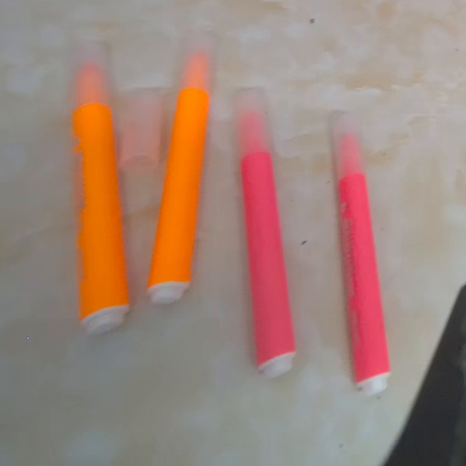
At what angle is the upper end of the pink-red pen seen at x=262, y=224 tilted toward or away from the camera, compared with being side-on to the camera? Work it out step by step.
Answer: Ends: upper x=249, y=89; lower x=277, y=375
Axis, lower to upper (right, down, forward): [-0.14, -0.93, 0.35]
Result: away from the camera by 22°
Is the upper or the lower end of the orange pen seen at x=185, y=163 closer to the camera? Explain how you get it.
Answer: Ends: upper x=200, y=38; lower x=169, y=302
Axis, lower to upper (right, down, forward): [-0.03, -0.94, 0.34]
Result: the lower end
